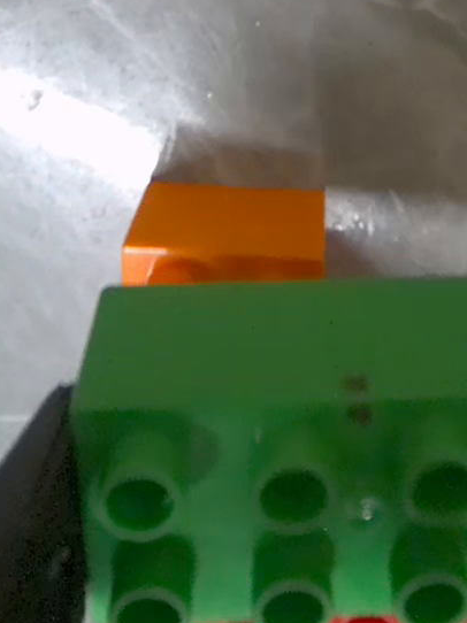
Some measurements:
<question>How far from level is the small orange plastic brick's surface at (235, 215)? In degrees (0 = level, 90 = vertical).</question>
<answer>86°</answer>
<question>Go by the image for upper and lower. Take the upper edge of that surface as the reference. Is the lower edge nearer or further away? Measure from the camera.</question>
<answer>nearer</answer>
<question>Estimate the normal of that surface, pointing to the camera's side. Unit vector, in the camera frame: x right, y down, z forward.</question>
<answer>x=0.04, y=-0.83, z=-0.56</answer>
